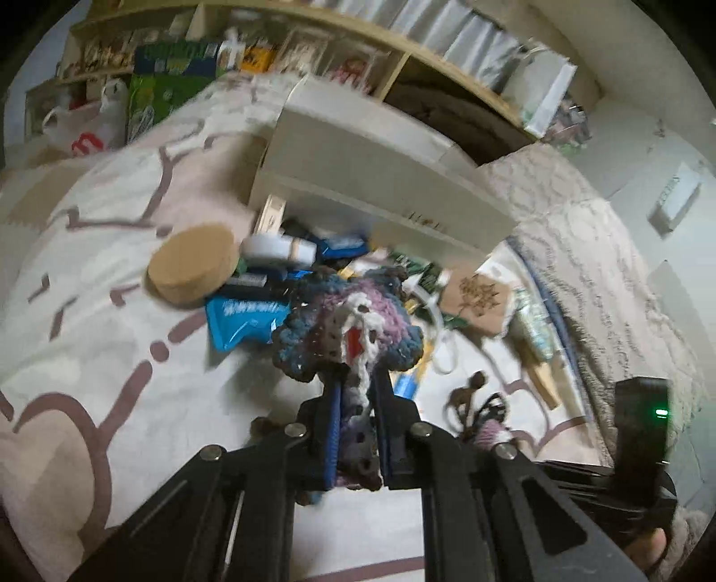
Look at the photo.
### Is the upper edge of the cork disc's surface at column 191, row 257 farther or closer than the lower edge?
Farther

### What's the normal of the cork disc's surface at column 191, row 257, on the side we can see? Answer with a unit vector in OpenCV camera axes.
(0.06, -0.68, -0.73)

